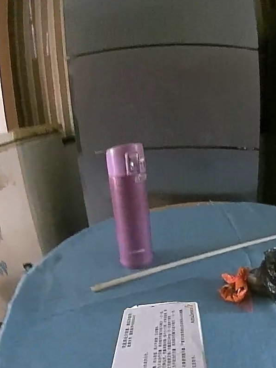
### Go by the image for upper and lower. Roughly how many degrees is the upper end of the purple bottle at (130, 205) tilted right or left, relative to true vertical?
2 deg left

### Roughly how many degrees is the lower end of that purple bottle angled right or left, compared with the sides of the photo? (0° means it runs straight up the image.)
7 deg right

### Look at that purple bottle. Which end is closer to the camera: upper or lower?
The upper end

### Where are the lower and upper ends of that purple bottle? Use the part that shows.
(139, 268) and (122, 144)

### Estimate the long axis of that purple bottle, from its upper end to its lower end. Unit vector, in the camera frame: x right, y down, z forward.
(0.11, 0.96, 0.26)

